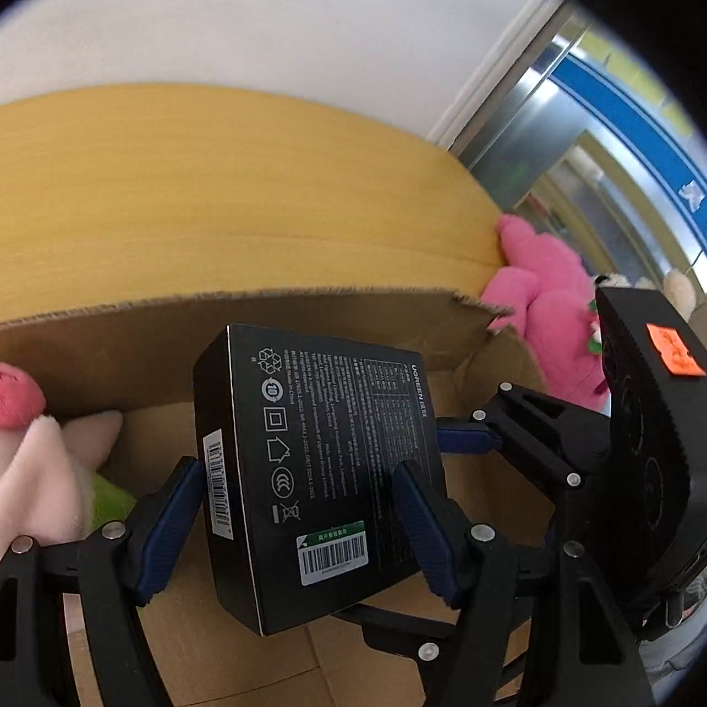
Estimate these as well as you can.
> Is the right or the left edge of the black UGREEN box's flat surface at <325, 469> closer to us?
left
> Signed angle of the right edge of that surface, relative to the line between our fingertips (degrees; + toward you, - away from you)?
-31
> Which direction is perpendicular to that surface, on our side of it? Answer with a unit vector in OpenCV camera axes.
[0.64, -0.33, -0.69]
